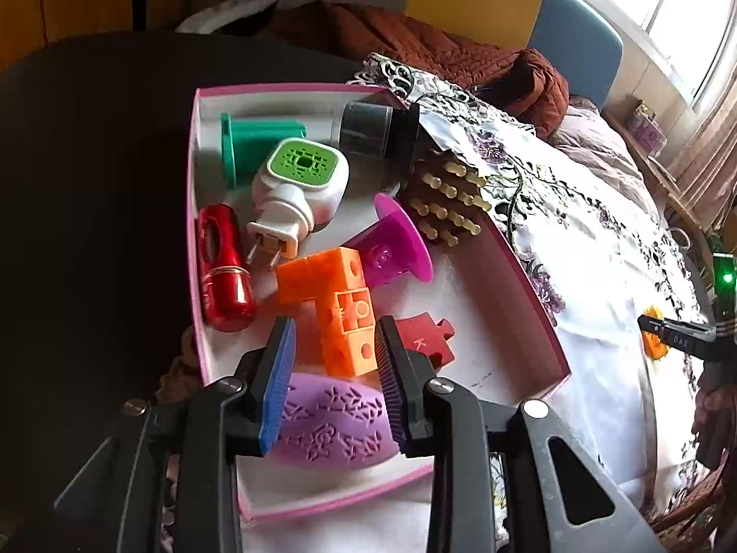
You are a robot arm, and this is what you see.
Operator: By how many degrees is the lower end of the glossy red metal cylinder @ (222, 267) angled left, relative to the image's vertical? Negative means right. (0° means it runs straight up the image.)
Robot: -7
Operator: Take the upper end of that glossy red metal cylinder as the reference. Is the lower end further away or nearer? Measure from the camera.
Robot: nearer
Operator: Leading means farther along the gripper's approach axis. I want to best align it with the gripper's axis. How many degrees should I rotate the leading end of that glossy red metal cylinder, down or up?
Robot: turn it 40 deg down
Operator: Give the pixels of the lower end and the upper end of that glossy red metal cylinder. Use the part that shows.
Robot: (232, 331) and (216, 203)
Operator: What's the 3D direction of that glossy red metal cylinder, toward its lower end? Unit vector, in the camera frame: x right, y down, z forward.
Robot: [0.35, 0.84, -0.42]
